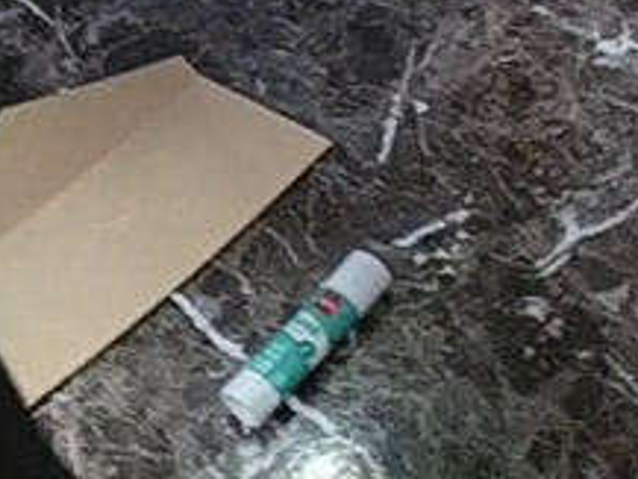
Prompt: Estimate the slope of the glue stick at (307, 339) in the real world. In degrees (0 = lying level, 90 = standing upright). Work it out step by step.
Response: Ends: lower (233, 416); upper (377, 259)
Axis, upper to lower (right, down, forward): [-0.61, 0.69, -0.38]
Up: [-0.16, -0.61, -0.78]
Result: 1°

